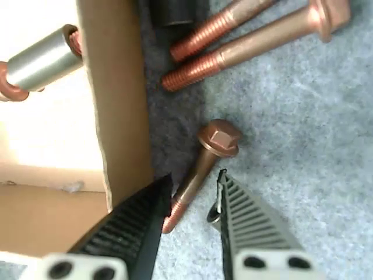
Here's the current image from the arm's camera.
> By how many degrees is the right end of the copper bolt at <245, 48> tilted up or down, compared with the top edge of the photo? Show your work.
Ends: right <349, 3>; left <162, 85>
Result: up by 24°
